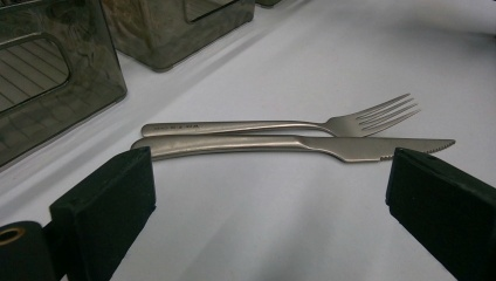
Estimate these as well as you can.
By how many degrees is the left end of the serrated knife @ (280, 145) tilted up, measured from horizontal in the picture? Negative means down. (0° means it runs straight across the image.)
1
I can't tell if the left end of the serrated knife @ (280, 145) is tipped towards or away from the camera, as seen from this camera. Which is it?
towards
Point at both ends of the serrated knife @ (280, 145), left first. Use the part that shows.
(131, 142) and (454, 149)
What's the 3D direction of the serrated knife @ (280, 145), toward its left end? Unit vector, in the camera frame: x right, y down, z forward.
(-1.00, -0.02, -0.09)
